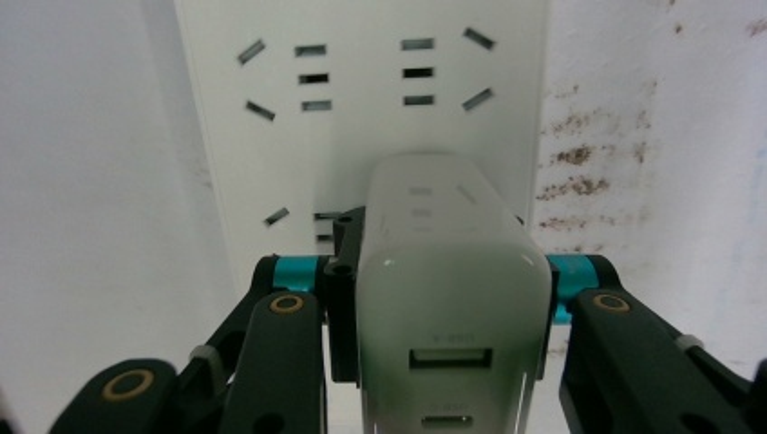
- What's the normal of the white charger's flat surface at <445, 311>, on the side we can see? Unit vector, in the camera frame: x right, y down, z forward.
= (-0.01, 0.35, -0.94)
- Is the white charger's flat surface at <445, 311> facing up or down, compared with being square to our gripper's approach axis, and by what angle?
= Down by 3 degrees.
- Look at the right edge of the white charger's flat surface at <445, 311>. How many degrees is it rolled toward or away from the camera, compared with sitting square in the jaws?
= Toward the camera by 1 degree.
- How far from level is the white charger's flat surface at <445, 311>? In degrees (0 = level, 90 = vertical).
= 1 degree.
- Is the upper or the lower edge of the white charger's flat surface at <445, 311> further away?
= The lower edge.
